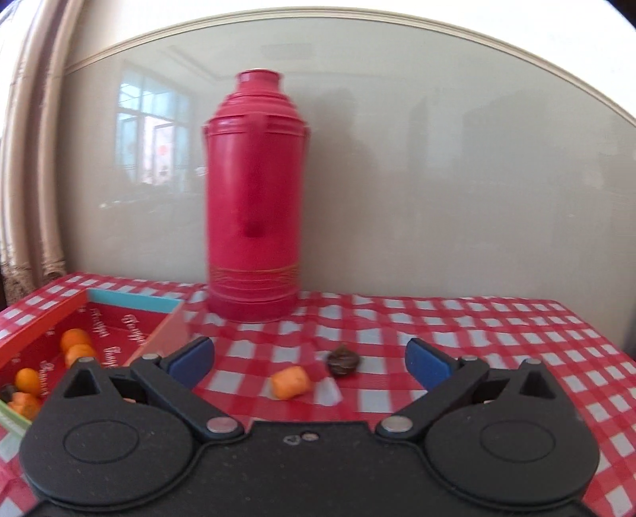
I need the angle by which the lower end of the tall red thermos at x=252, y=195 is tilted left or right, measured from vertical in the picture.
1° left.

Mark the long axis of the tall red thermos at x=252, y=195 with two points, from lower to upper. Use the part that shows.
x=255, y=322 and x=257, y=69

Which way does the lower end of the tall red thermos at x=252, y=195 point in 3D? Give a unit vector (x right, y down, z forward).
x=-0.05, y=0.96, z=0.29

